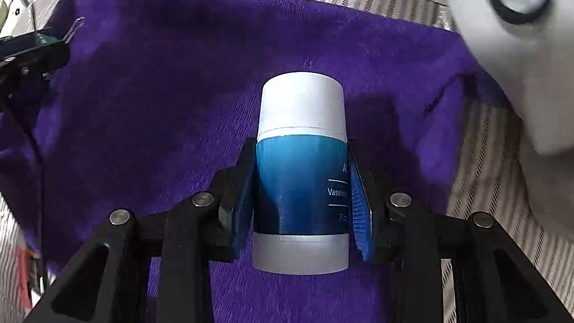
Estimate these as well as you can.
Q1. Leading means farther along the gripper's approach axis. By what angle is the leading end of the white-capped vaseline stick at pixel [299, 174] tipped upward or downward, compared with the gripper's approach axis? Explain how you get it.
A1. Ends: upper [301, 72]; lower [296, 274]
Axis, lower to upper (right, down, forward): (0.04, -0.98, 0.17)
Fingers: (0.05, -0.54, 0.84)
Result: Up by 47°

